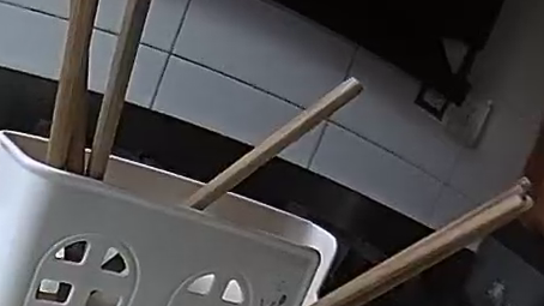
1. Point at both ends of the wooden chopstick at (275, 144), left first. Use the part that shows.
(189, 208) and (360, 82)
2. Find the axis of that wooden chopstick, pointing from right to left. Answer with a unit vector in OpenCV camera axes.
x=-0.79, y=0.61, z=-0.02
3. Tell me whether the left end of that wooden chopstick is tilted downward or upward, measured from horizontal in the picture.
downward
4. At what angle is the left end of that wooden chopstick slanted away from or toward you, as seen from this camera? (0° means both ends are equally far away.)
2 deg toward me
